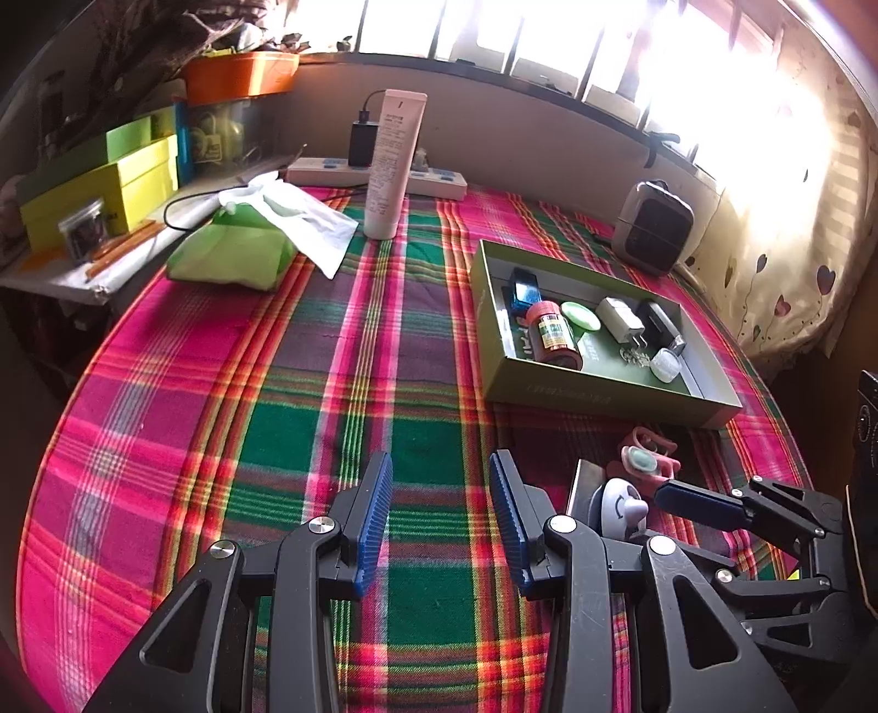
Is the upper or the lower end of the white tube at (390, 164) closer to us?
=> upper
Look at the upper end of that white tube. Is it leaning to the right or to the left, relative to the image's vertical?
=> right
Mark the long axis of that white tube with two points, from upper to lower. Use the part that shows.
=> (406, 90) and (377, 239)
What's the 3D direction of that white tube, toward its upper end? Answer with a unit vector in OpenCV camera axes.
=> (0.22, -0.74, -0.63)
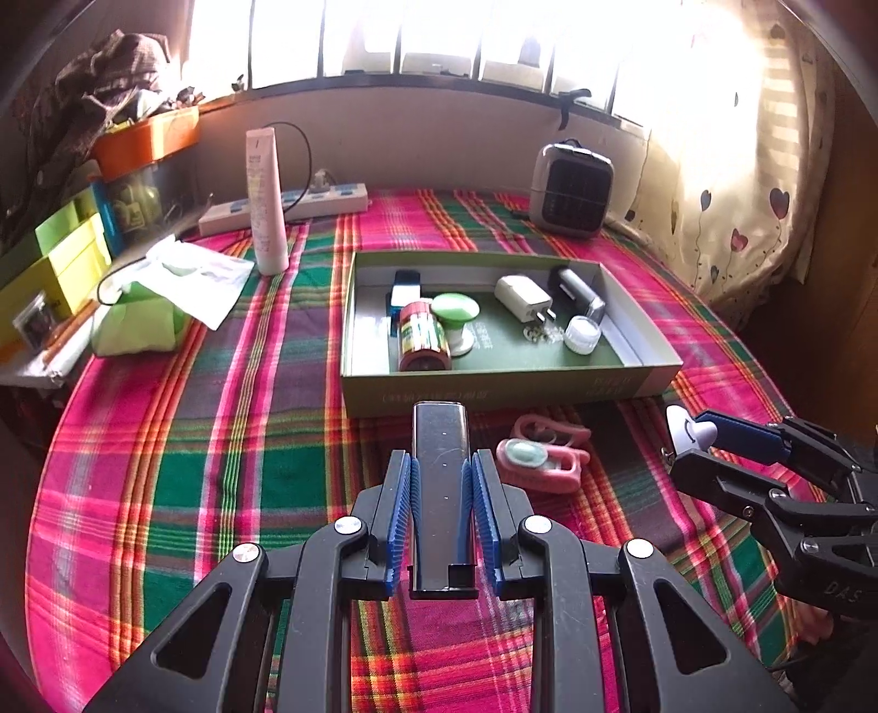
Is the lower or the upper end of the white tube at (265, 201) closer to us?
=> upper
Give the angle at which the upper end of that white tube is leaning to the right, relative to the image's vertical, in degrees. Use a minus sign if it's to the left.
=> -6
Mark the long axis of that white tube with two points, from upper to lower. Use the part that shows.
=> (260, 128) and (275, 274)
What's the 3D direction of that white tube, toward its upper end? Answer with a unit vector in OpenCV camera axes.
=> (0.09, -0.76, -0.64)
